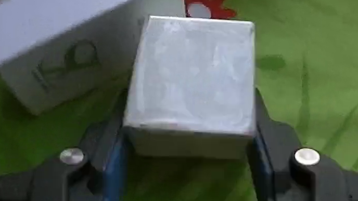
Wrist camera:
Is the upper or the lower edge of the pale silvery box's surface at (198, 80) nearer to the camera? lower
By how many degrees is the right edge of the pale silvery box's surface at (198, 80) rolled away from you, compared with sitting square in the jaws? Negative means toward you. -2
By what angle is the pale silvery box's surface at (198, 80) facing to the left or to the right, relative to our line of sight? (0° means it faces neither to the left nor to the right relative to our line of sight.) left by 1°
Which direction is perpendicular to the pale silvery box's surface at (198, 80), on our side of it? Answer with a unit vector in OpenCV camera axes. [-0.07, -0.36, -0.93]
